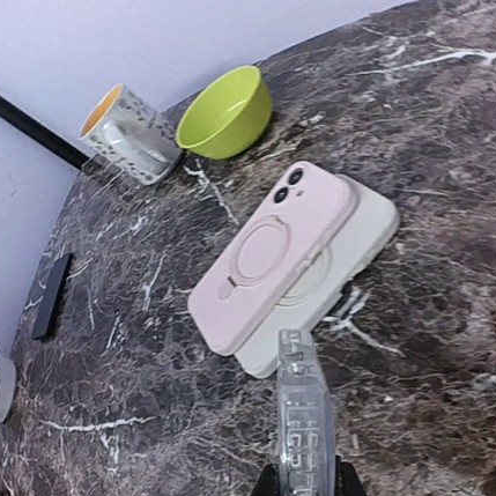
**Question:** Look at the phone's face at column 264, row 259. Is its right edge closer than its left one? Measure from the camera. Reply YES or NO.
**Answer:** YES

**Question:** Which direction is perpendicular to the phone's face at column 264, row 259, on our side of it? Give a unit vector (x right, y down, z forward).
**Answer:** [-0.66, -0.45, -0.61]

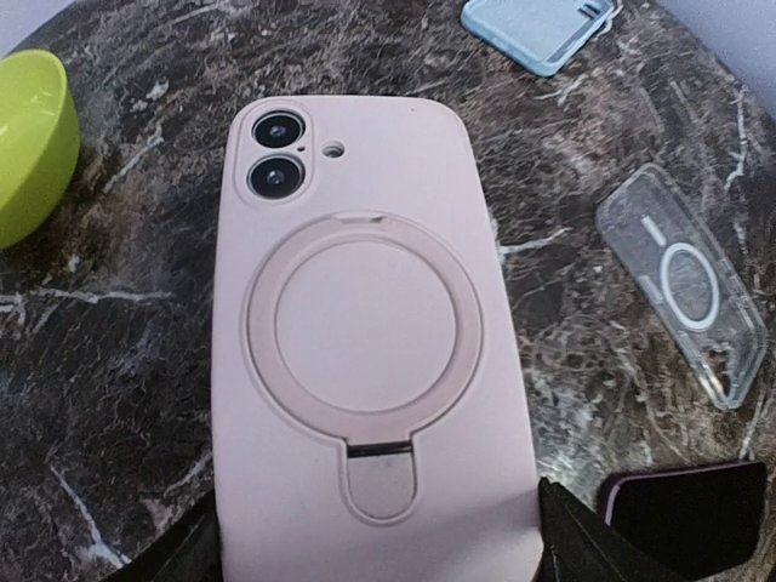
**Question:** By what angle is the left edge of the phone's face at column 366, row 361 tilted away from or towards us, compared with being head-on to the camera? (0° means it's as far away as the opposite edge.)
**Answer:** towards us by 4°

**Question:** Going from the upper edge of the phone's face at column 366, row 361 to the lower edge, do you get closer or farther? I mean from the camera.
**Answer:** closer

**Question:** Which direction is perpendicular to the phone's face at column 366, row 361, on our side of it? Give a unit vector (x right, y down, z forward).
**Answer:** [0.11, -0.35, -0.93]

